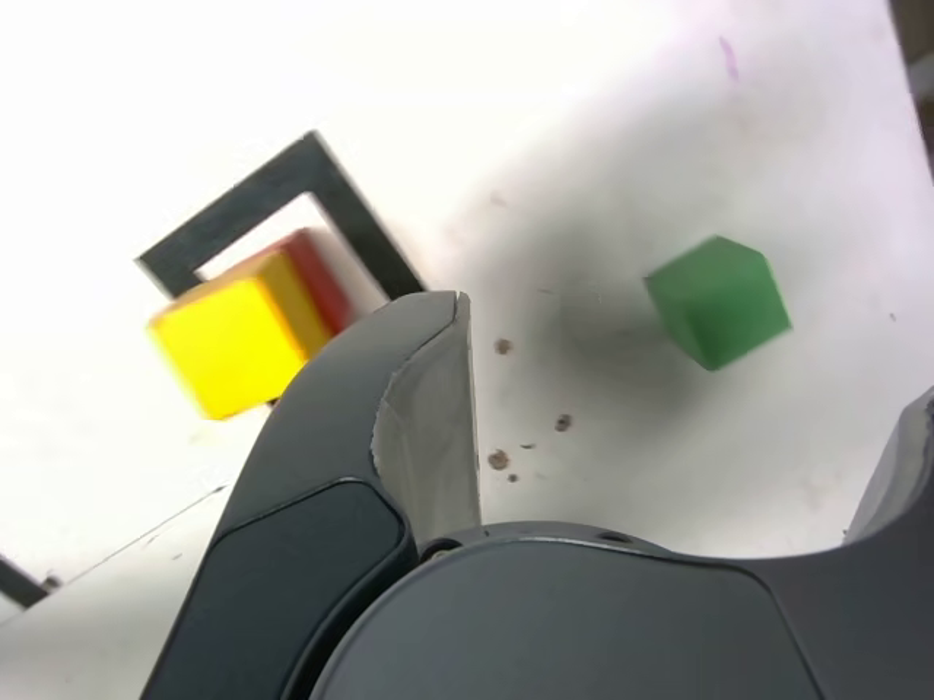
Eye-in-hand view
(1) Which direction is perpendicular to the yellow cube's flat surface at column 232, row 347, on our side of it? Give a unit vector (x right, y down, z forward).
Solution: (0.05, 0.35, -0.94)
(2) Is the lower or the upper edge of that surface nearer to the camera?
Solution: Upper.
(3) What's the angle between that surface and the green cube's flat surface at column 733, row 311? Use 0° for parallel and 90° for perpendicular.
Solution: 4°.
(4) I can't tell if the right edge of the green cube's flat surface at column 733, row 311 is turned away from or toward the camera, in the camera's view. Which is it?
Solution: Away.
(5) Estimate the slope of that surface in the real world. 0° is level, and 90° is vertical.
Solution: 1°.
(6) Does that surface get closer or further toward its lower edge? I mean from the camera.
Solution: Further.
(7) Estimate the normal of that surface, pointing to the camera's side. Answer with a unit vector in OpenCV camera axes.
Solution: (0.11, 0.37, -0.92)
